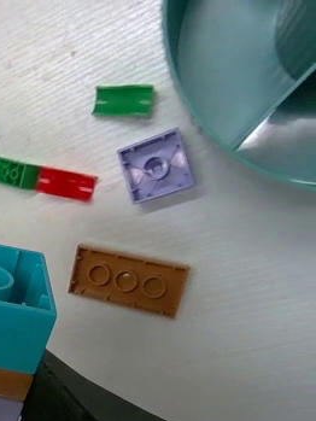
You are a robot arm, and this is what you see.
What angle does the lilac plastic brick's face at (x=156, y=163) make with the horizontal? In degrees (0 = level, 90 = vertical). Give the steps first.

Normal (right, down, forward): [-0.10, 0.25, -0.96]
Up: [-0.07, 0.05, -1.00]
Result: 12 deg.

